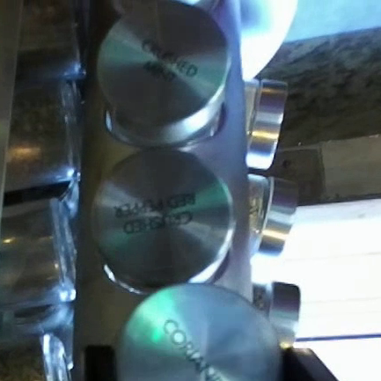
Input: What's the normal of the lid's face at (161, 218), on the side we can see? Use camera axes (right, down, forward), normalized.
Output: x=0.03, y=-0.35, z=-0.94
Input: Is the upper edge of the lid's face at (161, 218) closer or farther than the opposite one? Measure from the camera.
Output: farther
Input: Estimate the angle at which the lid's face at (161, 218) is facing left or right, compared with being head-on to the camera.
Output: 0°
